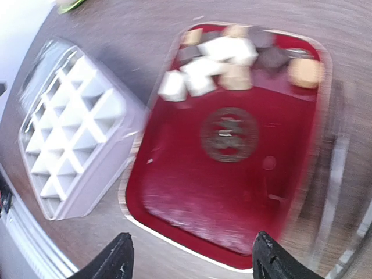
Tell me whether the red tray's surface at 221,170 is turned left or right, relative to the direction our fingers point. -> Left.
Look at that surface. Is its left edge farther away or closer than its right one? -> Farther away.
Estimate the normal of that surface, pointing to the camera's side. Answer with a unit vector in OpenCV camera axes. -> x=-0.34, y=-0.17, z=-0.93
